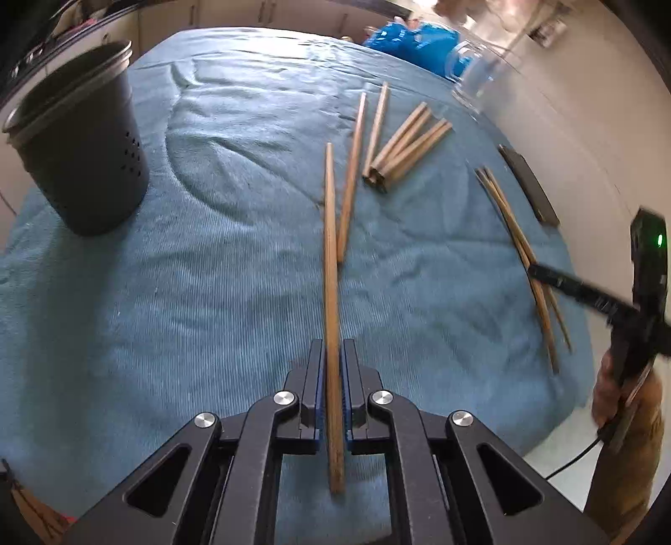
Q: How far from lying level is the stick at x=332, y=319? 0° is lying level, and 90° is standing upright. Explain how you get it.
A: Ends: upper x=328, y=142; lower x=336, y=493
Axis, lower to upper (right, down, forward): x=-0.03, y=-0.89, z=0.45
Up: x=0.30, y=-0.40, z=-0.87
Result: 2°
